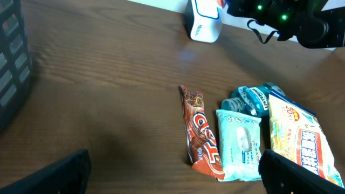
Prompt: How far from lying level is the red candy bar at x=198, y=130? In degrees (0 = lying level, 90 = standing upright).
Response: 4 degrees.

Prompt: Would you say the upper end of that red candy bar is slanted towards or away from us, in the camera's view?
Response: Away.

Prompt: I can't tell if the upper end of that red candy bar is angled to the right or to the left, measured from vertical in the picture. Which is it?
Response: Left.

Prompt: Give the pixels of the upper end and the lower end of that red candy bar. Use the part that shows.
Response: x=186, y=84 and x=210, y=182

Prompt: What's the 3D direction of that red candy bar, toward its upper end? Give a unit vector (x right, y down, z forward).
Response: x=-0.12, y=-0.75, z=0.66

